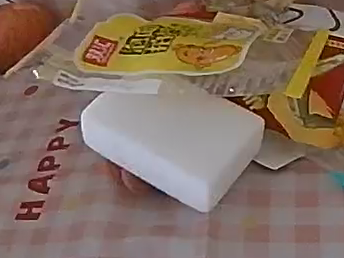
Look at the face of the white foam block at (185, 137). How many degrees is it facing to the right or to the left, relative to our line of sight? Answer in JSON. {"direction": "right", "degrees": 2}
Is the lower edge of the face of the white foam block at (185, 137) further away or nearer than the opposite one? nearer
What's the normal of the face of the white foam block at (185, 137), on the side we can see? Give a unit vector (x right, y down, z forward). x=0.01, y=-0.61, z=-0.79
